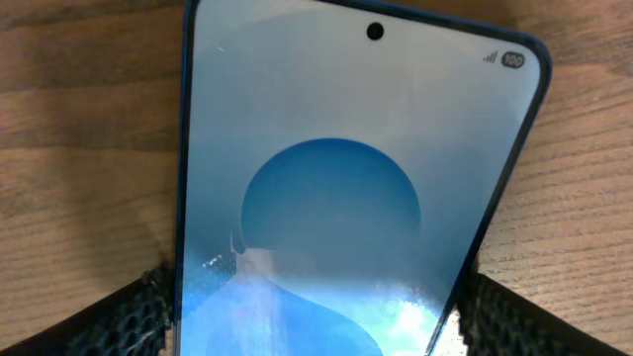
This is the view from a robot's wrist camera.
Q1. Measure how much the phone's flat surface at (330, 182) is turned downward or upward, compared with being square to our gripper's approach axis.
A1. 5 degrees up.

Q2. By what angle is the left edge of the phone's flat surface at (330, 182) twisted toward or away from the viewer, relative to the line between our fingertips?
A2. 1 degree away.

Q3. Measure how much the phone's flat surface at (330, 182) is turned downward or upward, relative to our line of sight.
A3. 22 degrees down.

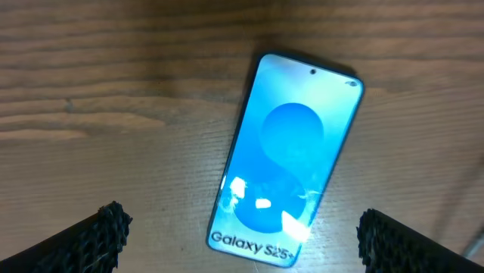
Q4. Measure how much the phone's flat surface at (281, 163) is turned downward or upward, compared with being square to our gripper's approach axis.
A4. 12 degrees up.

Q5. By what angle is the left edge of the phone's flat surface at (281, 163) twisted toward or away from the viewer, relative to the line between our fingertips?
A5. 2 degrees away.

